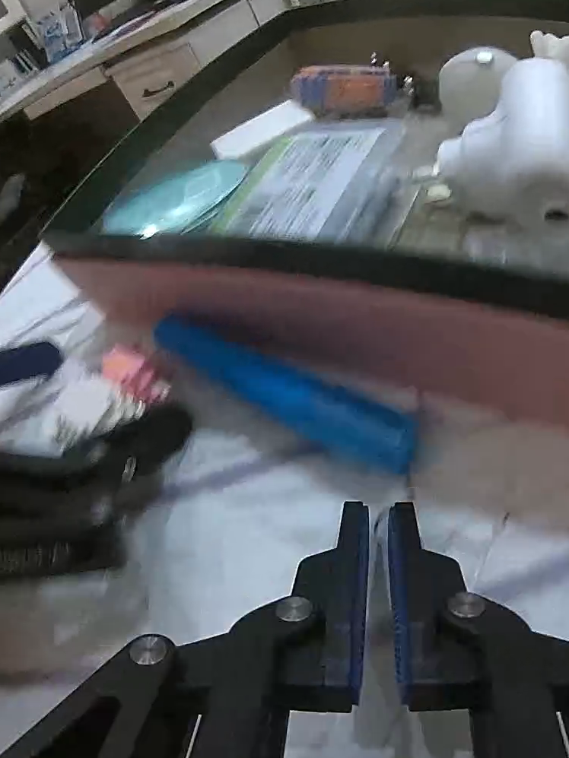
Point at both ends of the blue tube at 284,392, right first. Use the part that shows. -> 413,458 and 157,324
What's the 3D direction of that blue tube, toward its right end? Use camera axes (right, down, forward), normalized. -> x=0.75, y=0.37, z=-0.55
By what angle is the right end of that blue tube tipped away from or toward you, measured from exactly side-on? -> 36° toward
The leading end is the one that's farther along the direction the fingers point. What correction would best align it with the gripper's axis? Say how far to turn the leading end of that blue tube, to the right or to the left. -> turn it 60° right
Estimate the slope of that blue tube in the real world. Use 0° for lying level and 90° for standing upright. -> 2°
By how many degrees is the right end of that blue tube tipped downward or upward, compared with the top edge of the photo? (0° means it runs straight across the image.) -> 28° down
